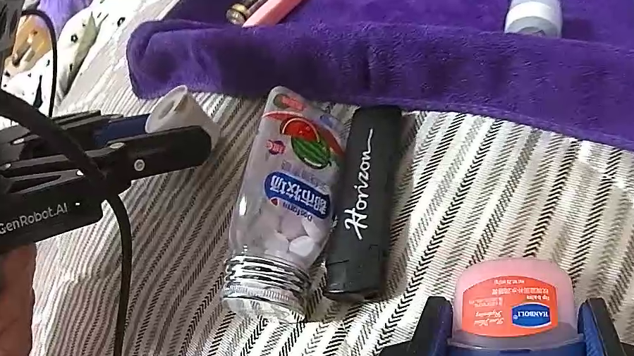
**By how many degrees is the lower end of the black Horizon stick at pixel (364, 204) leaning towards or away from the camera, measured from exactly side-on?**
29 degrees towards

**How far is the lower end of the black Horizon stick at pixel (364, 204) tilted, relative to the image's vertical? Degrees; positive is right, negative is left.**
-8

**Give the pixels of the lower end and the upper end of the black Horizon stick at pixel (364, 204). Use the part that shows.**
(353, 303) and (380, 105)

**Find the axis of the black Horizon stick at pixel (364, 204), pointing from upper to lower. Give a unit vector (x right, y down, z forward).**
[-0.19, 0.84, -0.50]

